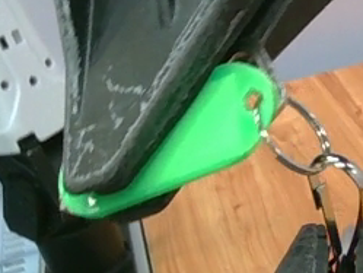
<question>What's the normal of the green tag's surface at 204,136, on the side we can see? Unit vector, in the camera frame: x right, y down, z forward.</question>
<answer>x=-0.52, y=-0.41, z=-0.75</answer>
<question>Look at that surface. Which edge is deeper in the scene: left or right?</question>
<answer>left</answer>
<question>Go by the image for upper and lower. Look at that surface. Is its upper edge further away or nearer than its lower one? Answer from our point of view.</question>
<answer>further away</answer>
